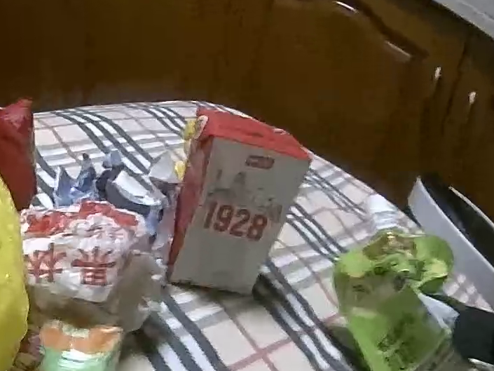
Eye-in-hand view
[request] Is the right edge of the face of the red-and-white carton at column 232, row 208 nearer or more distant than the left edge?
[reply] more distant
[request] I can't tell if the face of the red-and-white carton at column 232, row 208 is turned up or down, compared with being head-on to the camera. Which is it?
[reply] down
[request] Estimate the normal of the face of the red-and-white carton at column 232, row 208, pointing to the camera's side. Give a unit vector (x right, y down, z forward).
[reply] [0.24, 0.51, -0.83]
